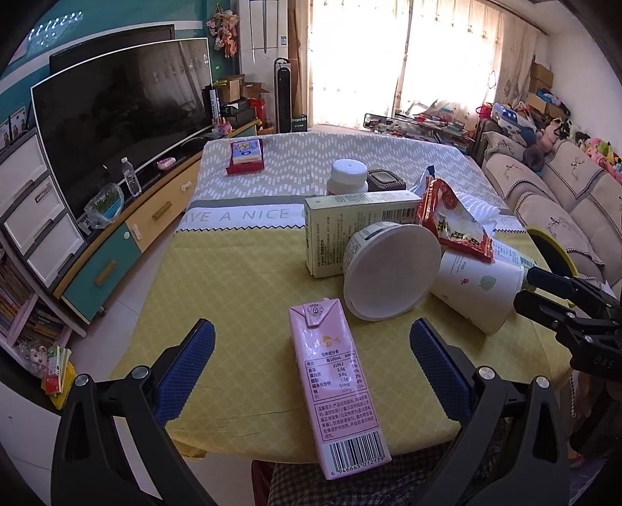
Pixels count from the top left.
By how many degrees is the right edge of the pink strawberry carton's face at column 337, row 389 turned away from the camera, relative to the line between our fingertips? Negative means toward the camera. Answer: -1
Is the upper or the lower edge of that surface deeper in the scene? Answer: upper
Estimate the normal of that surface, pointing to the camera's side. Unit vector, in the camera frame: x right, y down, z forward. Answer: [0.00, -0.71, -0.70]
